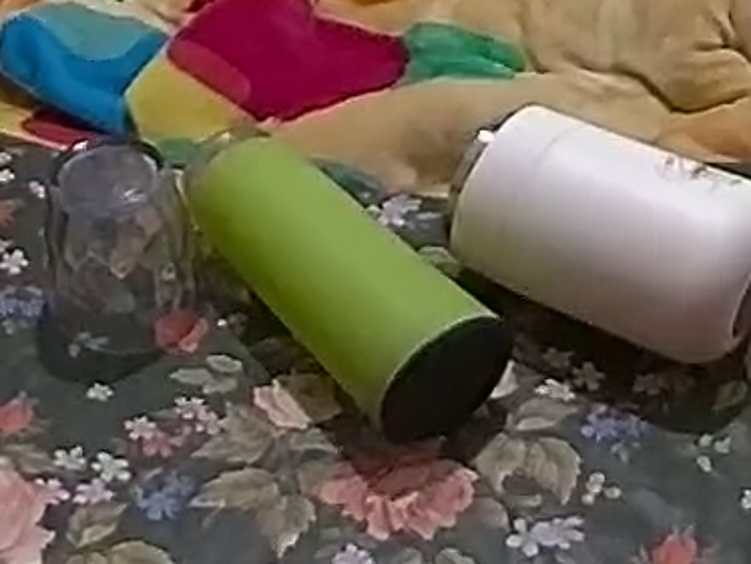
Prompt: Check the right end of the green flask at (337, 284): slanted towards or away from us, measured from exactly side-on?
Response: towards us

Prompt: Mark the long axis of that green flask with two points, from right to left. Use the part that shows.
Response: (475, 414) and (204, 148)

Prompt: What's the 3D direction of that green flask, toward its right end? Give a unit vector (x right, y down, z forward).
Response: x=0.58, y=0.58, z=-0.57

